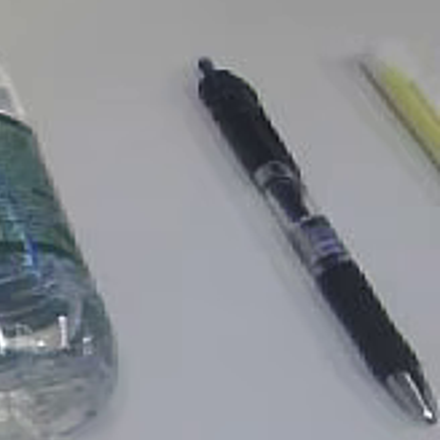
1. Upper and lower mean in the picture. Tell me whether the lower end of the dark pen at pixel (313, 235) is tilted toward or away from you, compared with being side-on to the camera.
Toward me
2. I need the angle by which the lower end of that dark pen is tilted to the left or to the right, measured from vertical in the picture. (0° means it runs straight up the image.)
To the right by 31°
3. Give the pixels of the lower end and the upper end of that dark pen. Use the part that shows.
(427, 425) and (206, 58)
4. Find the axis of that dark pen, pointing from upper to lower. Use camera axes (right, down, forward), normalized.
(0.38, 0.77, -0.51)
